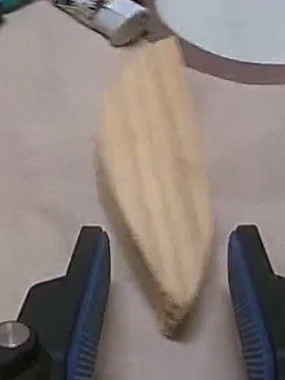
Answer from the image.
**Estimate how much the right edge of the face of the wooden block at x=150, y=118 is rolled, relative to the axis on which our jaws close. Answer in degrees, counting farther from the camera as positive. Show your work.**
Normal (right, down, forward): (0.11, -0.51, -0.85)
Line between the fingertips: (1.00, 0.01, -0.03)
Result: 8

